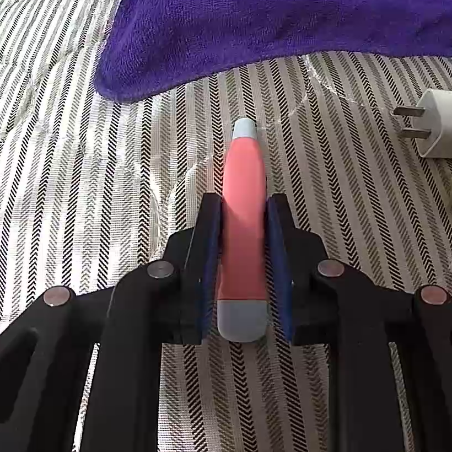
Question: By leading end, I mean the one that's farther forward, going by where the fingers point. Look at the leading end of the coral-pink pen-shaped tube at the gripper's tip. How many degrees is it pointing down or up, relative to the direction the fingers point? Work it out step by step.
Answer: Ends: upper (x=245, y=118); lower (x=240, y=342)
Axis, lower to upper (right, down, forward): x=0.04, y=-0.97, z=0.24
Fingers: x=0.03, y=-0.55, z=0.83
Result: 42 degrees up

